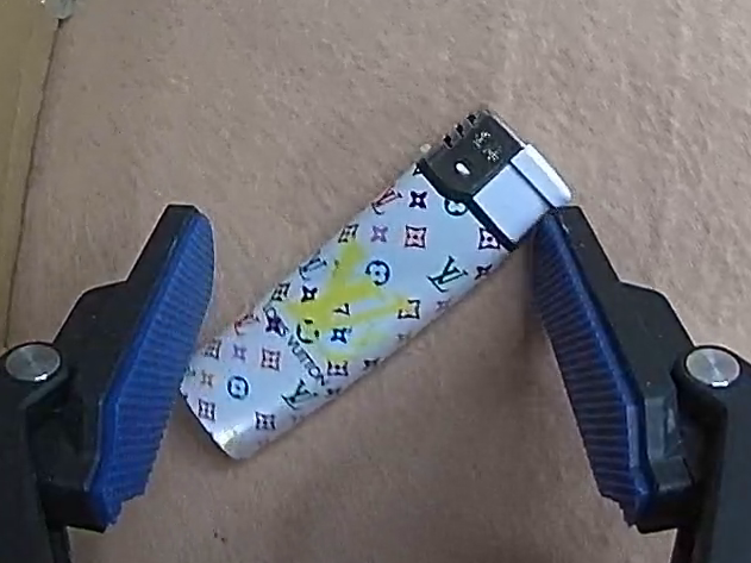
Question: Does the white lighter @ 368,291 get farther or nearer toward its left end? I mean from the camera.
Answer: farther

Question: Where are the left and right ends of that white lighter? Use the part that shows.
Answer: 198,427 and 531,144

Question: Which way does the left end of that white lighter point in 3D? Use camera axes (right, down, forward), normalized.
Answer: [-0.73, 0.64, 0.22]

